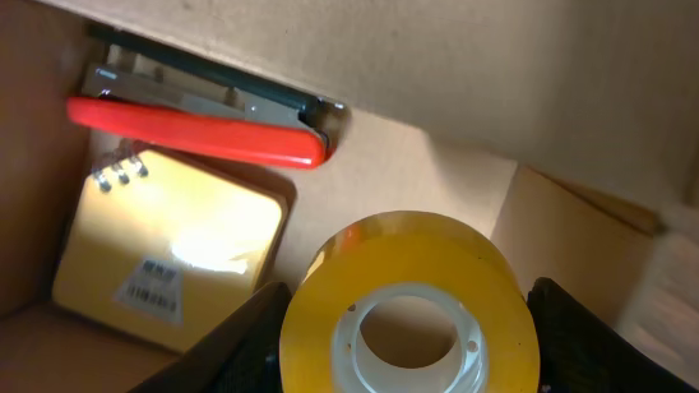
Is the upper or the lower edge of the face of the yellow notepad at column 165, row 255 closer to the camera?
upper
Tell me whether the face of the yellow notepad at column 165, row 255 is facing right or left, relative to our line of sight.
left
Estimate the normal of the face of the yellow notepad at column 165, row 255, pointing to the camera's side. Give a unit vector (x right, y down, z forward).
x=-0.11, y=0.25, z=-0.96
